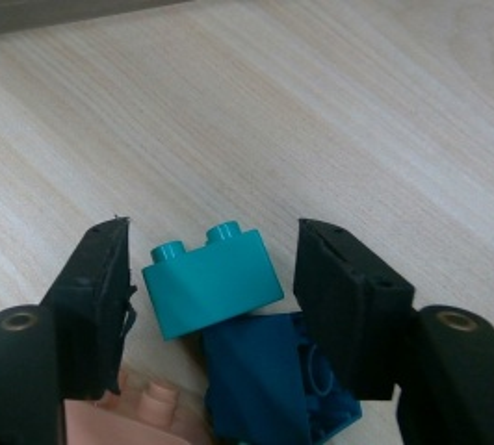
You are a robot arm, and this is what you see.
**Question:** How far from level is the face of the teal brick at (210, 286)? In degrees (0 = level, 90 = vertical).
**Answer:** 0°

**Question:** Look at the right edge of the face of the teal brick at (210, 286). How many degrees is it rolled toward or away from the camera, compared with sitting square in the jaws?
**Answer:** 3° toward

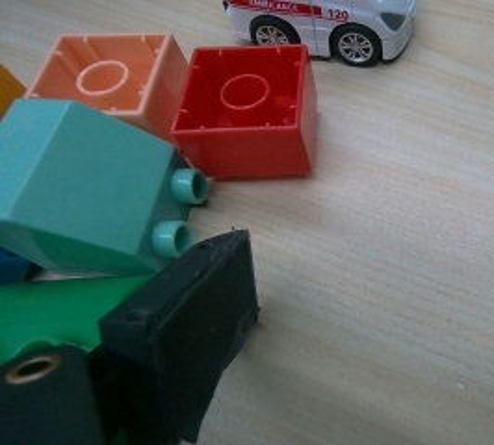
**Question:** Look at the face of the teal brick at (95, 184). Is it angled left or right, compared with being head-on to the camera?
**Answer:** right

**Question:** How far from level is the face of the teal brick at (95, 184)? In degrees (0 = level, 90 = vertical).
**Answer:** 47°

